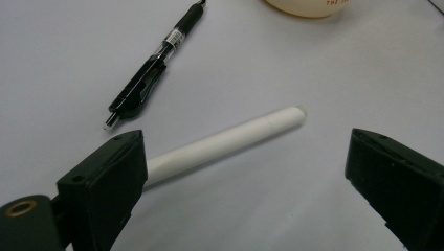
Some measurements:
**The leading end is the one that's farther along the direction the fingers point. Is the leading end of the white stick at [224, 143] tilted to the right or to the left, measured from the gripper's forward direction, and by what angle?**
68 degrees right

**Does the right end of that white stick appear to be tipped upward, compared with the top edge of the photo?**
Yep

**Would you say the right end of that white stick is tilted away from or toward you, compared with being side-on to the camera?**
Away

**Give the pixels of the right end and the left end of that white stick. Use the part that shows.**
[305, 112] and [141, 175]

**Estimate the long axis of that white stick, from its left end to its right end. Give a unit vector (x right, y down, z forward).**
x=0.90, y=-0.32, z=0.28

